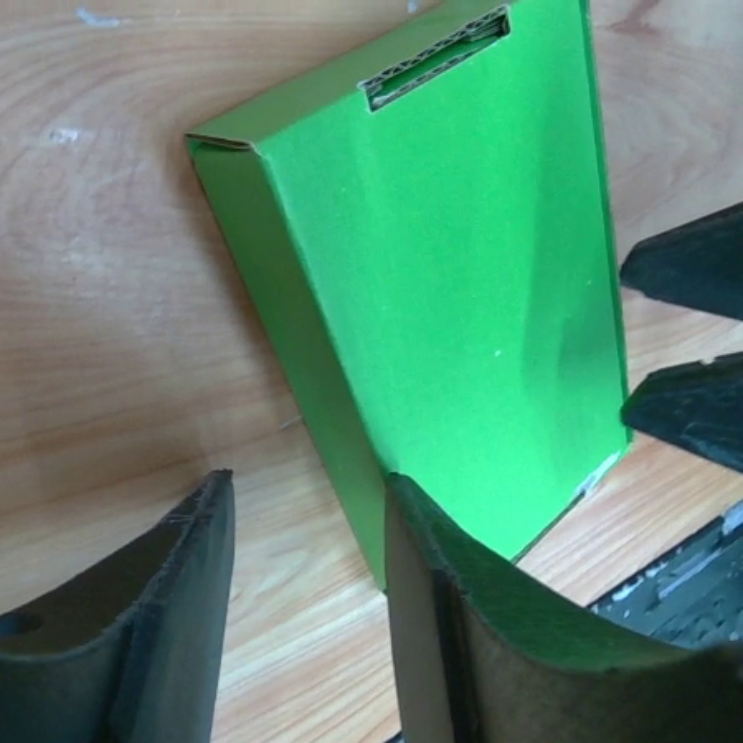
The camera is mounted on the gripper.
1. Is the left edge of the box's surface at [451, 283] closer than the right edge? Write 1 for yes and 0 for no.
1
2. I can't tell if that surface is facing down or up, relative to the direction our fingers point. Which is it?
Up.
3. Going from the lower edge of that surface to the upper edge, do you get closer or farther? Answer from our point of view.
Closer.
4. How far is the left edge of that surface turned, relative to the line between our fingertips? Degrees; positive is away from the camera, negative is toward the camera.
-34
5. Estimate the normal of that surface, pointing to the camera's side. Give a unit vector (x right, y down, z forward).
x=0.62, y=0.28, z=-0.73
